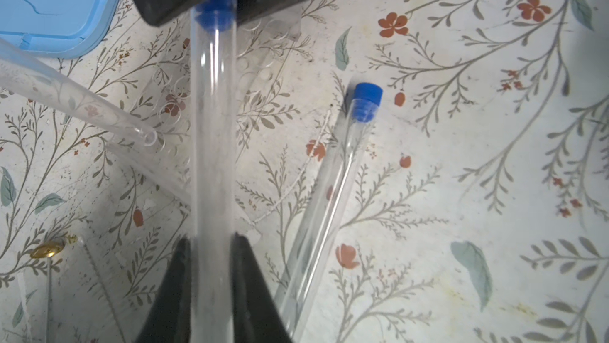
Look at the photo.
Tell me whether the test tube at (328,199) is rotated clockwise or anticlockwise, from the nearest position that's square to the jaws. Clockwise.
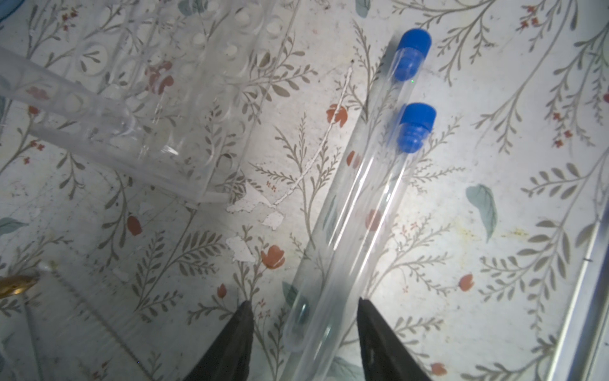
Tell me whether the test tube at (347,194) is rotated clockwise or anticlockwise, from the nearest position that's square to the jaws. Clockwise.
